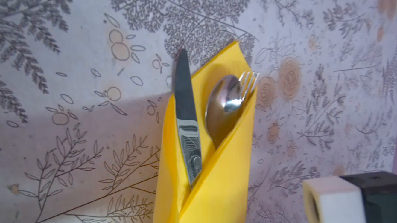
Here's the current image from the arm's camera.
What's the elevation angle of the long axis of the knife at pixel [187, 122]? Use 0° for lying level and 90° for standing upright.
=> 6°.
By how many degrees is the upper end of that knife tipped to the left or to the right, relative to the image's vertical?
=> To the left by 8°.
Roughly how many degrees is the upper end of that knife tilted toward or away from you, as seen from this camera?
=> Away from me by 2°.
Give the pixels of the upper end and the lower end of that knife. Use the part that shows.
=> [177, 50] and [196, 186]
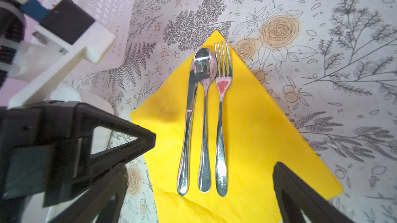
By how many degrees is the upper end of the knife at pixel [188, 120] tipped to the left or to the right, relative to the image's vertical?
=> To the right by 6°.
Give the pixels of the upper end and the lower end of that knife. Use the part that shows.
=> [195, 58] and [181, 195]
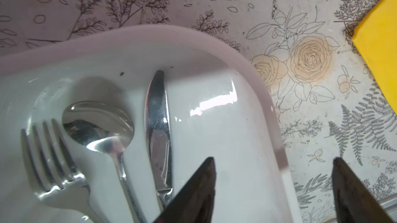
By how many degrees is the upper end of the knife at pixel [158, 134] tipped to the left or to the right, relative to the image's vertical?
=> To the left by 5°.
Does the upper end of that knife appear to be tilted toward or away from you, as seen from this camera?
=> Toward me.
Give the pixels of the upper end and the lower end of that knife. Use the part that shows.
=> [153, 70] and [164, 207]
